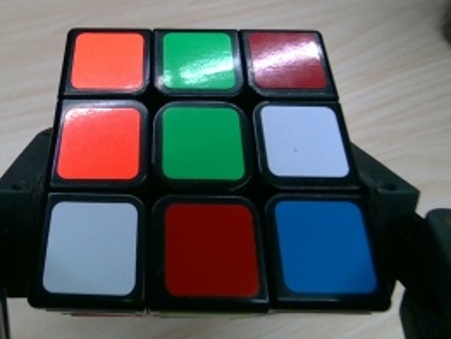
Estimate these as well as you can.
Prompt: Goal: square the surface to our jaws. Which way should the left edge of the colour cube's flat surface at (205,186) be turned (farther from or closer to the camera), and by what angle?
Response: Turn it closer to the camera by 1°

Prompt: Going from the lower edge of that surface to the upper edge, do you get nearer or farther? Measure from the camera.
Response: Farther

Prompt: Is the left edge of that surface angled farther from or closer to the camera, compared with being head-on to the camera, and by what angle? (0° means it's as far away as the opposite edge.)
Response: Closer by 7°

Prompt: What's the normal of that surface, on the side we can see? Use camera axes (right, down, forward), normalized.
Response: [0.15, -0.38, -0.91]

